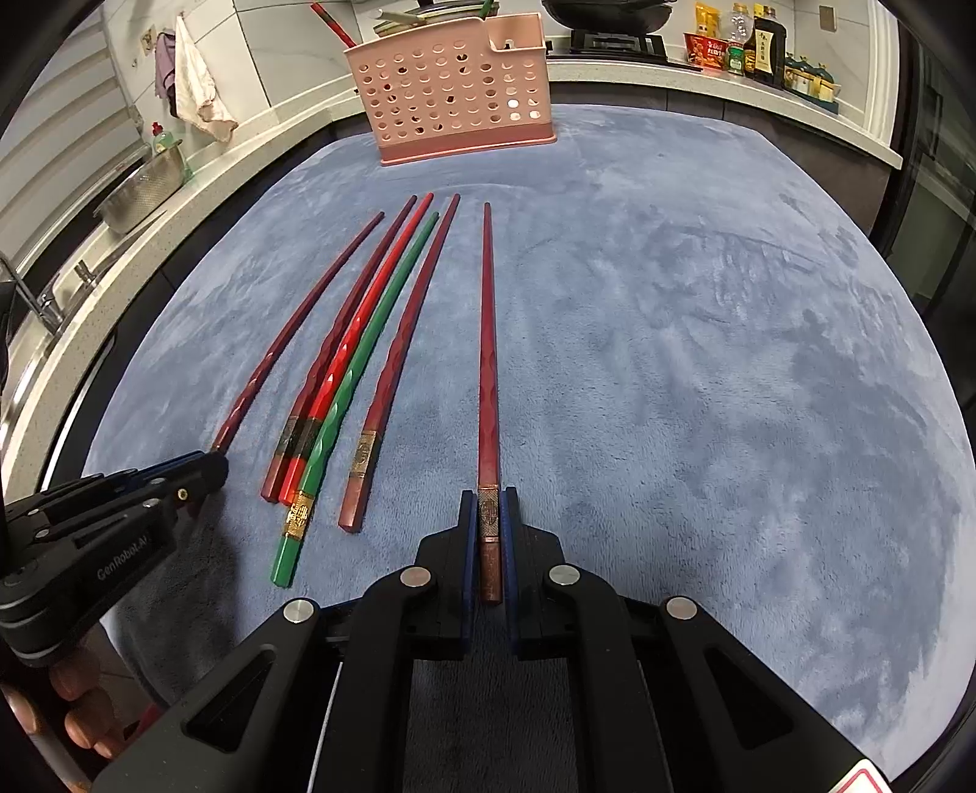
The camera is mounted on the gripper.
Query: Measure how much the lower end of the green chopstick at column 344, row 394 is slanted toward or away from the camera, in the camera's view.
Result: 35° toward
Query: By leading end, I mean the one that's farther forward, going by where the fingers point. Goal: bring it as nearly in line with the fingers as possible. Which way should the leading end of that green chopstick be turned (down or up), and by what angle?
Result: turn it 45° down
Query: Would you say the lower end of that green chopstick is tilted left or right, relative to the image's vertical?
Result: left
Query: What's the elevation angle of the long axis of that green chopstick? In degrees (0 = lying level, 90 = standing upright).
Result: 1°
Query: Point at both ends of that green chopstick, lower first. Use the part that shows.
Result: column 278, row 586 and column 437, row 212
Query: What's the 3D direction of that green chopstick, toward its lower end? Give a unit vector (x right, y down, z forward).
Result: [-0.18, 0.83, -0.53]
